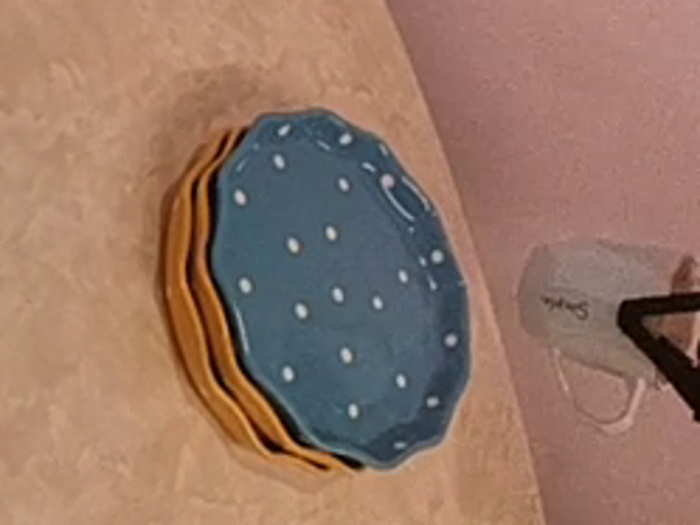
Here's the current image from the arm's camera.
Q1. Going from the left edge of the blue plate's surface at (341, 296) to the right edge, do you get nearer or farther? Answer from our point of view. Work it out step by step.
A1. Normal (right, down, forward): [0.71, -0.32, -0.62]
Result: farther

